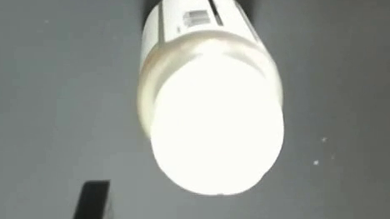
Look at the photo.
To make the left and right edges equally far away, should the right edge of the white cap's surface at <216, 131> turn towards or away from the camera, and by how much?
0 degrees
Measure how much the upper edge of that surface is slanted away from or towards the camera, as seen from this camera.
16 degrees towards
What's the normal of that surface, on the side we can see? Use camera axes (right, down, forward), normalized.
[-0.03, 0.24, -0.97]
